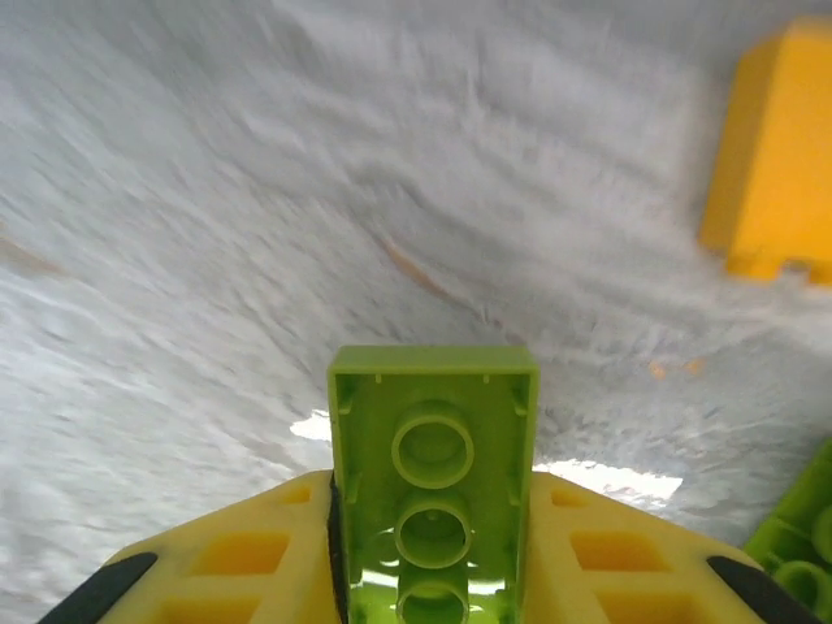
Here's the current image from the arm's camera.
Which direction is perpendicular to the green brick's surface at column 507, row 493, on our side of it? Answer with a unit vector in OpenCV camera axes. (-0.05, 0.19, -0.98)
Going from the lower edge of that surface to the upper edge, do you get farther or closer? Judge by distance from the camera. Closer.
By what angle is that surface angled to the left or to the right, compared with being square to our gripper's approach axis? 2 degrees left.
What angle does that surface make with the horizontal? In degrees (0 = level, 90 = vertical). 3 degrees.
